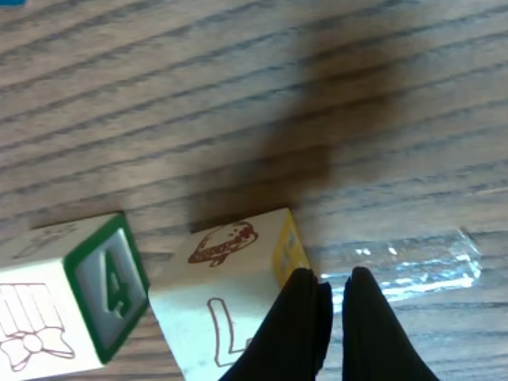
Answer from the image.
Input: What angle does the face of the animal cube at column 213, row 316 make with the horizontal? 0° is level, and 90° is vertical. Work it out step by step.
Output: Normal (right, down, forward): (-0.20, 0.30, -0.93)
Up: (-0.20, 0.34, -0.92)
Result: 3°.
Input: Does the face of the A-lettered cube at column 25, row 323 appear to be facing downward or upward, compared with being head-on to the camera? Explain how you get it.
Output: Normal (right, down, forward): (-0.20, 0.33, -0.92)
Result: Downward.
